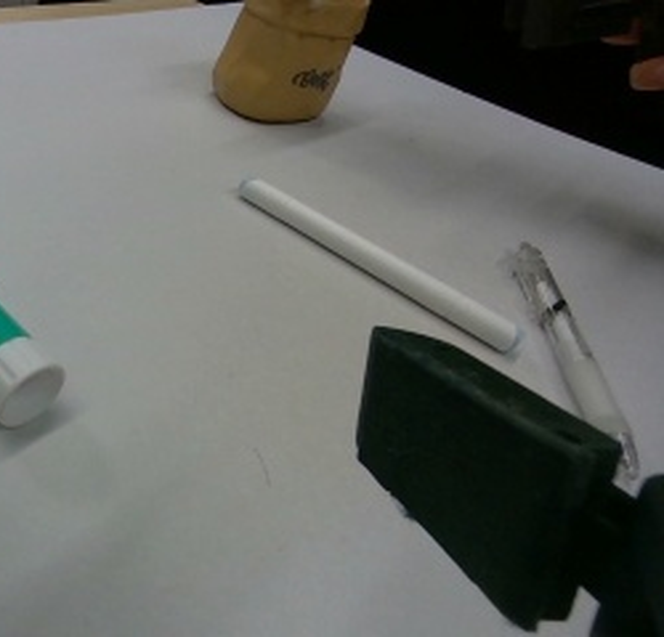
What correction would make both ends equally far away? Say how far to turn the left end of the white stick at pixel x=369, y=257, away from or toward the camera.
Turn it toward the camera by 12°.
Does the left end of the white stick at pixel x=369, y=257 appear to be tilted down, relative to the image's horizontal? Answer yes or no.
No.
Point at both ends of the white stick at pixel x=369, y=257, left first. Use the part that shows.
x=242, y=183 and x=516, y=343
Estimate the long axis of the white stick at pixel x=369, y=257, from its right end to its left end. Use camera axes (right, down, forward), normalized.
(-0.80, -0.57, 0.18)
